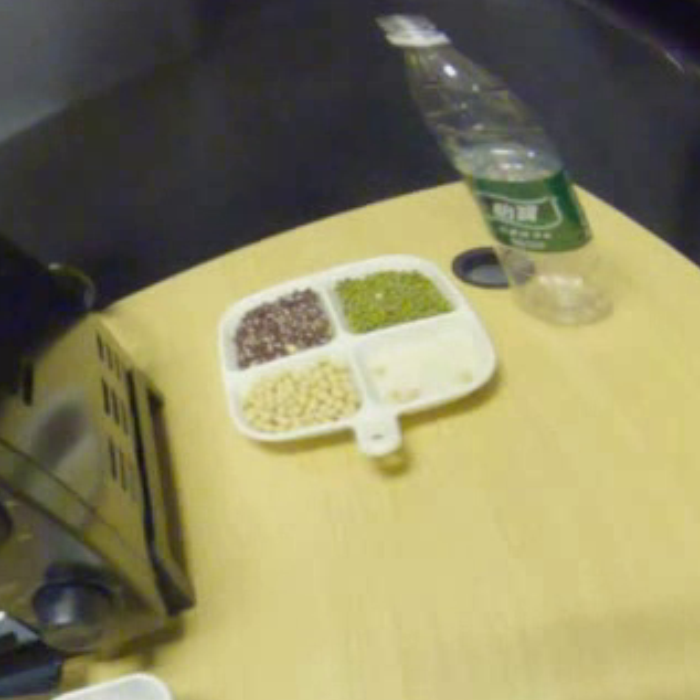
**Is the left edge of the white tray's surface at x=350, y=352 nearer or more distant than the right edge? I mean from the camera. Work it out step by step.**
Normal (right, down, forward): x=-0.32, y=-0.74, z=-0.59
Result: more distant

